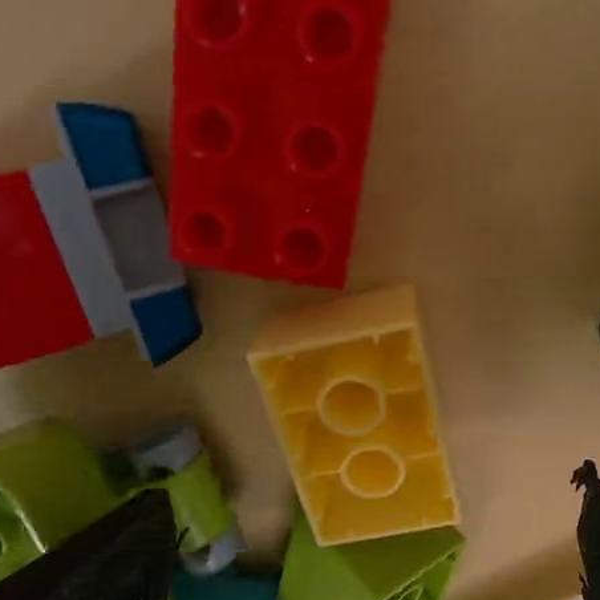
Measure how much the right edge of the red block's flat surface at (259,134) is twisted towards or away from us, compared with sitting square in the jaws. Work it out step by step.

Normal (right, down, forward): x=-0.15, y=0.32, z=-0.93
Line between the fingertips: x=0.99, y=-0.01, z=-0.15
Result: 1 degree towards us.

